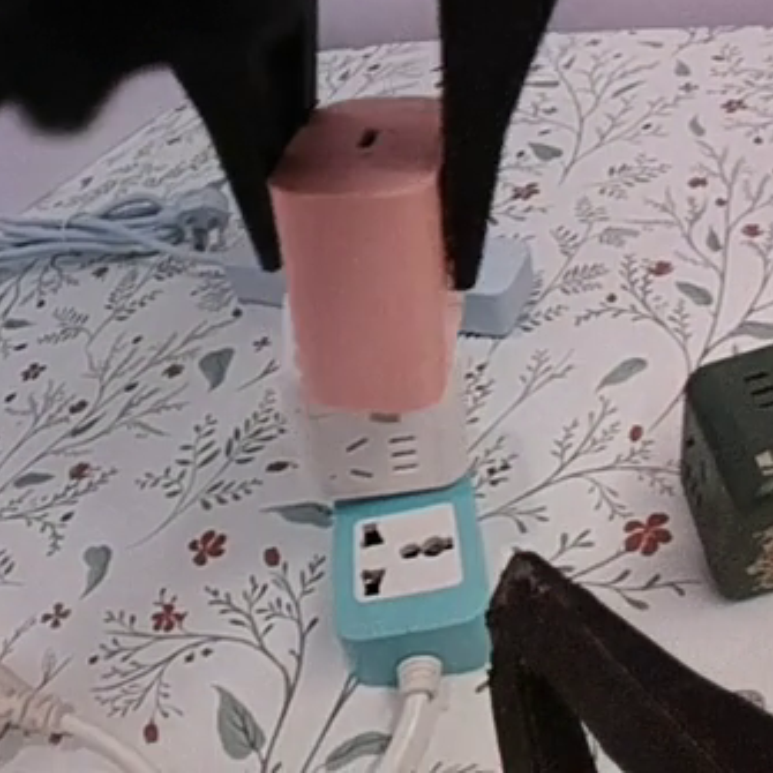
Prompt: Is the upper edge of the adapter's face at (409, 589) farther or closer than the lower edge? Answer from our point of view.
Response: Farther.

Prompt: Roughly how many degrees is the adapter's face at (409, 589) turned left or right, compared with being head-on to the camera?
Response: Left by 11 degrees.

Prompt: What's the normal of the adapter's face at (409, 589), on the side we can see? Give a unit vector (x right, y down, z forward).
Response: [-0.21, -0.72, -0.66]

